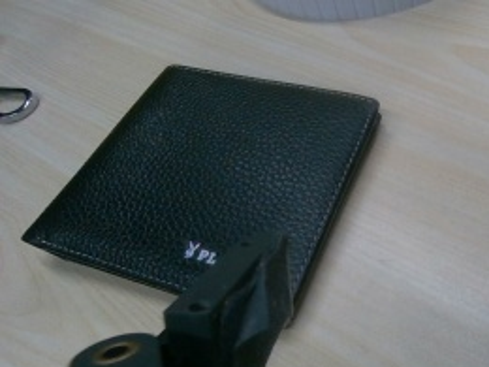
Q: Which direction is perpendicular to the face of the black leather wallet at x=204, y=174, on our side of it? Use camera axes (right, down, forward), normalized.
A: [-0.42, -0.55, -0.72]
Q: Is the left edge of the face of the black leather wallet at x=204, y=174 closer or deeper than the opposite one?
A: Deeper
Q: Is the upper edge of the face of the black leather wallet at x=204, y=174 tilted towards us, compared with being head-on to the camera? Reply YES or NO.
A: NO
